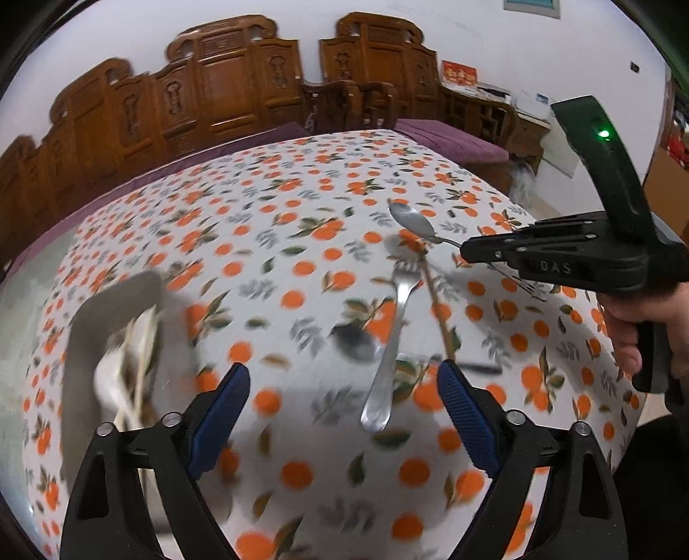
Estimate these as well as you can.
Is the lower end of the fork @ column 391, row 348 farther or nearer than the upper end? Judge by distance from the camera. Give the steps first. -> Ends: lower column 370, row 432; upper column 408, row 262
Axis, upper to lower (right, down, forward): x=-0.28, y=0.70, z=-0.66
Result: nearer
